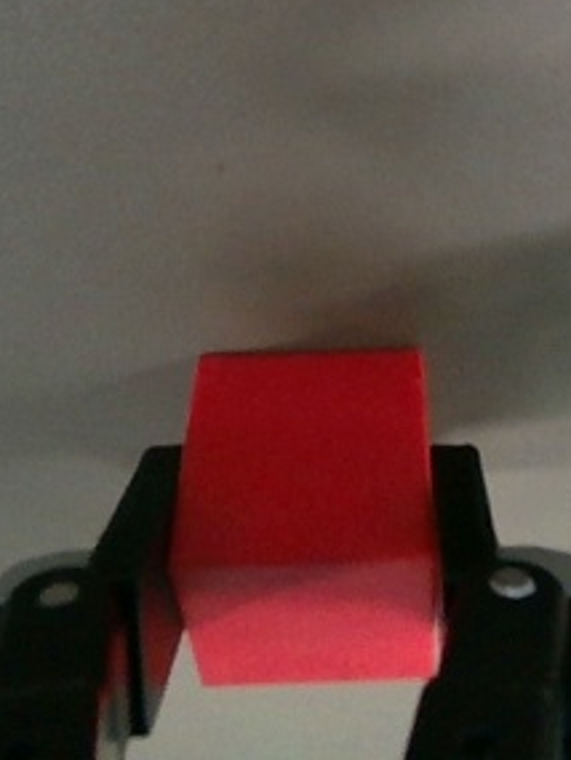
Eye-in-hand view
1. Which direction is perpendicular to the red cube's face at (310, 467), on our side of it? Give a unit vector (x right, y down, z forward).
(-0.09, -0.64, -0.76)
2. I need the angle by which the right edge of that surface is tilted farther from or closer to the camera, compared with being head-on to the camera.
5° closer
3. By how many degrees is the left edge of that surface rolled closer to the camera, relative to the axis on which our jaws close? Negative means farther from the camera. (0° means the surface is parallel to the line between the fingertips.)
-1
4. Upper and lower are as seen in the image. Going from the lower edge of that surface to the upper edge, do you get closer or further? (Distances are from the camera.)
Further
